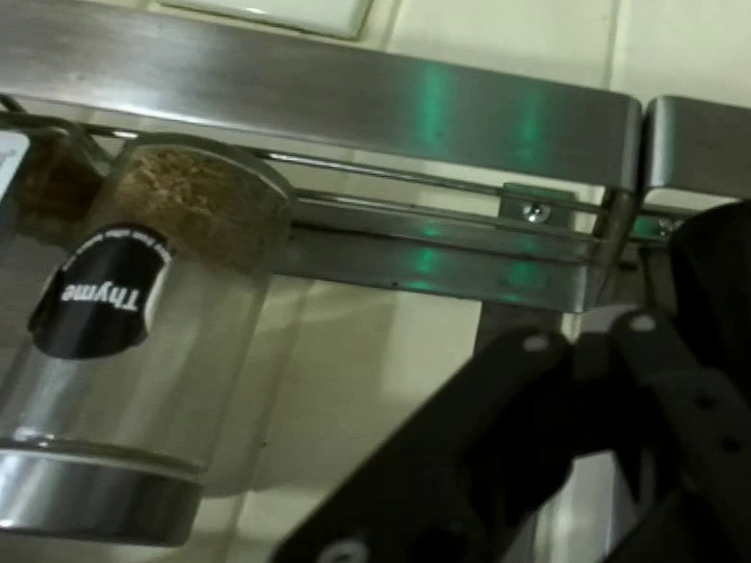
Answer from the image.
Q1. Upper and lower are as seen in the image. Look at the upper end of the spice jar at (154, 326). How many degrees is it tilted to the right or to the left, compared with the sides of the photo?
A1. To the right by 21°

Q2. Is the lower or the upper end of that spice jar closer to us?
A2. The lower end

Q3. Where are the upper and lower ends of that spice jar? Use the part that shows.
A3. (224, 144) and (72, 539)

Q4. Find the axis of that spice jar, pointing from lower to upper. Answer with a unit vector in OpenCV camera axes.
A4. [0.18, -0.90, 0.39]

